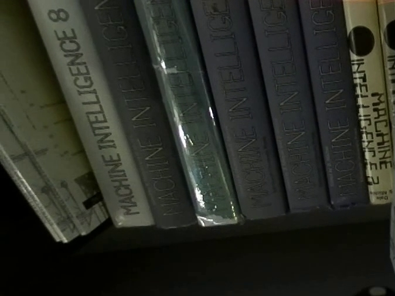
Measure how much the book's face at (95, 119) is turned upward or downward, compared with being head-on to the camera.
down by 17 degrees
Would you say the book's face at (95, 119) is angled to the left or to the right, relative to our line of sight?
left
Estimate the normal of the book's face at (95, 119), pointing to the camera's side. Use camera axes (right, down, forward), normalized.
(-0.35, 0.30, -0.89)
